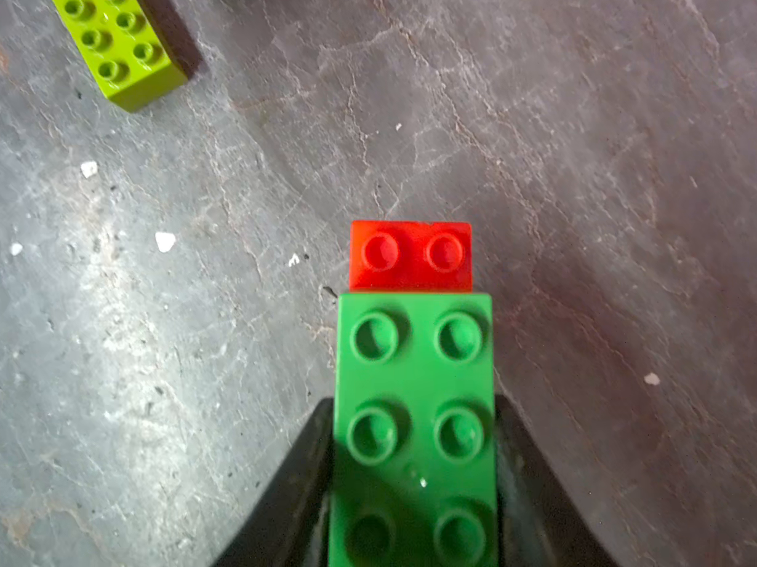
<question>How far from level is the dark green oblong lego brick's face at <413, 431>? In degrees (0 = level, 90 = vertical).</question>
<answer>4°</answer>
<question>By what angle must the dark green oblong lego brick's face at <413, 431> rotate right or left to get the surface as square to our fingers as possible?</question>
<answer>Turn it 2° left</answer>
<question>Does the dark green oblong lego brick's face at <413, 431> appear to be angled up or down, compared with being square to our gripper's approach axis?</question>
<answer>Up</answer>
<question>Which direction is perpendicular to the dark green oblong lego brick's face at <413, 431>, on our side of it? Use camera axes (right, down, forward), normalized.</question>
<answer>(-0.04, 0.00, -1.00)</answer>
